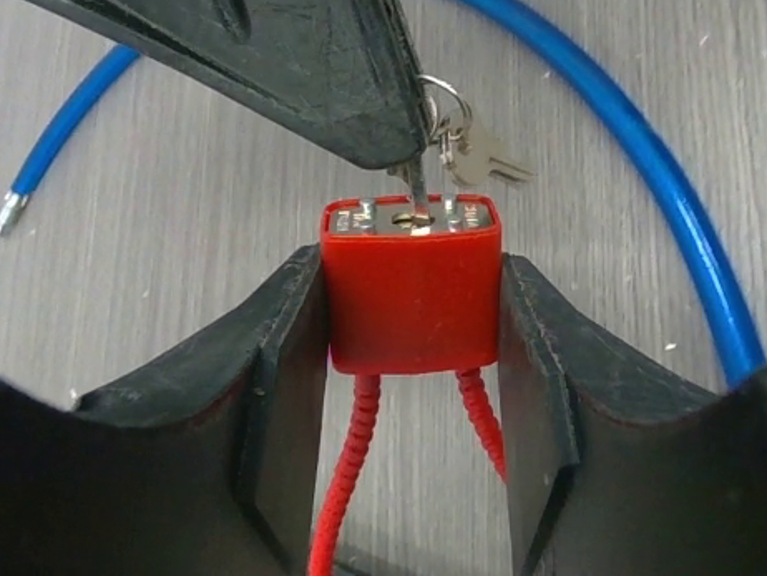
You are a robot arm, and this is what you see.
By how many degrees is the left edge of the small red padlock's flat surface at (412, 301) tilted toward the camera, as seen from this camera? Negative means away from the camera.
3
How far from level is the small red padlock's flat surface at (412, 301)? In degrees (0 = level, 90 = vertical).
47 degrees.
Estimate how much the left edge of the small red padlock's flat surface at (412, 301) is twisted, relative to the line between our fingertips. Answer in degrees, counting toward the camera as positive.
3
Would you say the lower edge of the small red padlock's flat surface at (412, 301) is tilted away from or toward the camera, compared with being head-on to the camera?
Away.
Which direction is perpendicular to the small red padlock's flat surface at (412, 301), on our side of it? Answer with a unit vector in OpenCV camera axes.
x=0.00, y=0.47, z=-0.88
